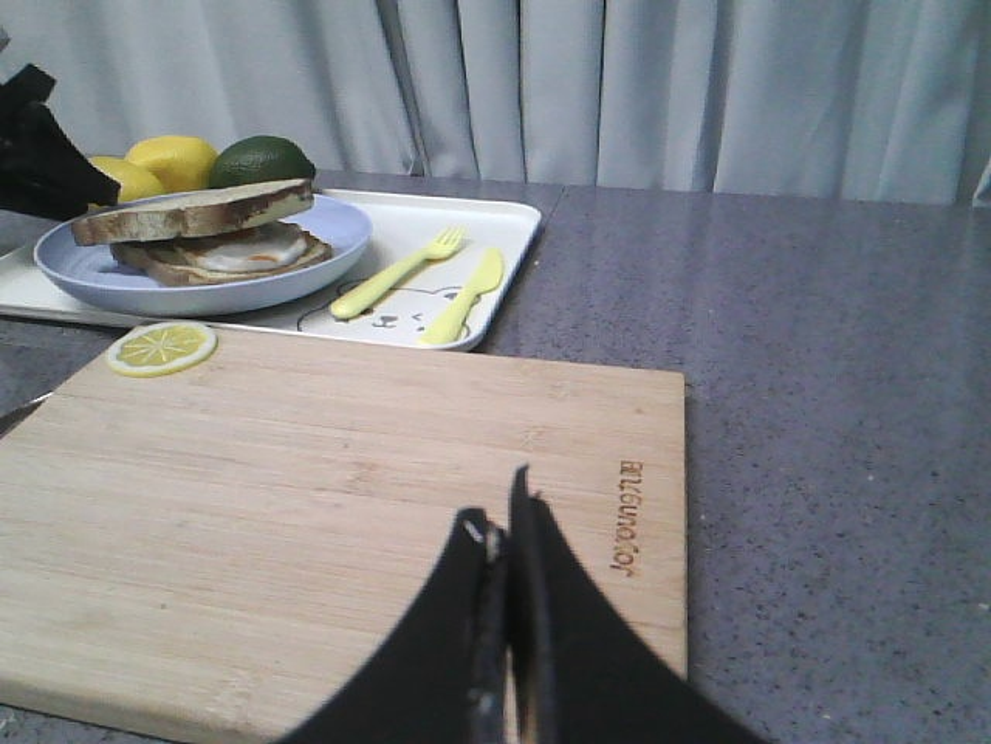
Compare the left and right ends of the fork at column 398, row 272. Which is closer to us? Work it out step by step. Ends: right column 464, row 229; left column 332, row 315
Axis, left to right (right, down, forward): x=0.46, y=-0.46, z=0.76
Result: The left end
